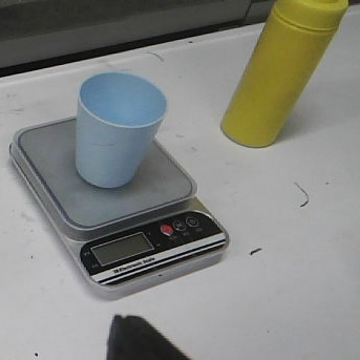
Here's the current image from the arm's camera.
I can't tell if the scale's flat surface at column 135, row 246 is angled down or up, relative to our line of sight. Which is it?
Up
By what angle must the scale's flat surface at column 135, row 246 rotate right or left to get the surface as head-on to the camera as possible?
Turn it left by 20°
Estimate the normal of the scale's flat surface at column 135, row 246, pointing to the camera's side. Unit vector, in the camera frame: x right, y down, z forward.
[0.34, -0.64, -0.69]
